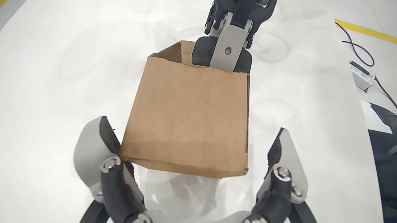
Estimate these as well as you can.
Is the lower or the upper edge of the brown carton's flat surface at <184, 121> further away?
The upper edge.
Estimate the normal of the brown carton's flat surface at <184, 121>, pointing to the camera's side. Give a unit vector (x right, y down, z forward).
[0.09, -0.47, -0.88]
